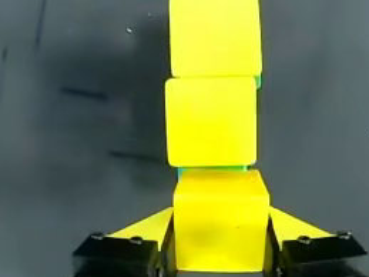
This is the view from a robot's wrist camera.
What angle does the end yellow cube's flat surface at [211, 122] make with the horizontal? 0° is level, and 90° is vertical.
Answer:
1°.
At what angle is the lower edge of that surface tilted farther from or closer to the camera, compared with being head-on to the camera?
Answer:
7° farther from the camera.
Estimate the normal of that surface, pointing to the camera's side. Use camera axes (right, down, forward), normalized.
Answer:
[-0.13, 0.18, -0.98]
